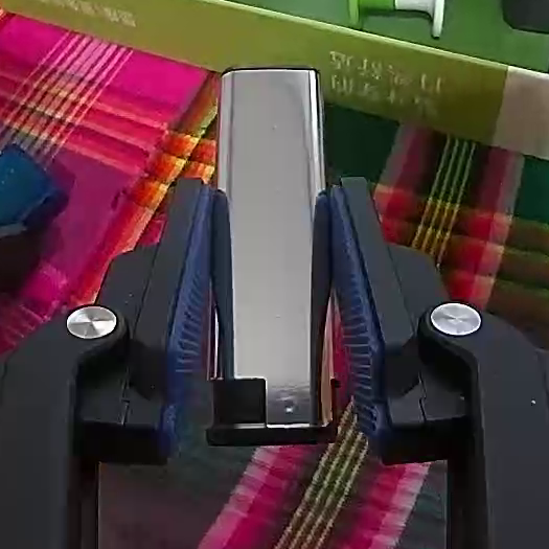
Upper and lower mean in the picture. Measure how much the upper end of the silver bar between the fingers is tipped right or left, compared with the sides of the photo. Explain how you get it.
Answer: Ends: upper (269, 69); lower (272, 443)
Result: 0°
